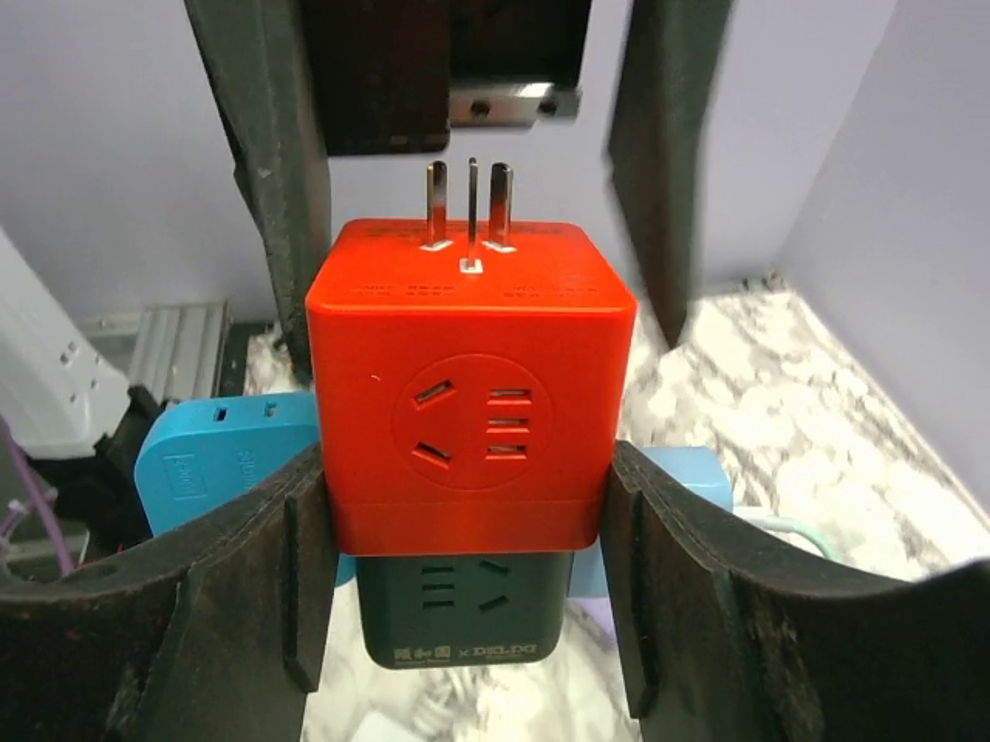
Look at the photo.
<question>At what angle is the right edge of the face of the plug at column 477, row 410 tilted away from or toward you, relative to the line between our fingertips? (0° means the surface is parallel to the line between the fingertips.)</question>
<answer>4° away from me</answer>
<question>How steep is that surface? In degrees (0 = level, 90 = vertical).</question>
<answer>71°</answer>
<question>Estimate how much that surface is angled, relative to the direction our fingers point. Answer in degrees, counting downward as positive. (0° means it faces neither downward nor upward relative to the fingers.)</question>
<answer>-22</answer>
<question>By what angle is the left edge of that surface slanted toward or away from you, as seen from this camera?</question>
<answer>3° toward me</answer>
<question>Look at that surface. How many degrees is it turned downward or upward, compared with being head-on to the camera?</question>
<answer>32° downward</answer>
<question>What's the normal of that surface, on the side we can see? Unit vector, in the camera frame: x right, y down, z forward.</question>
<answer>[0.08, 0.47, -0.88]</answer>
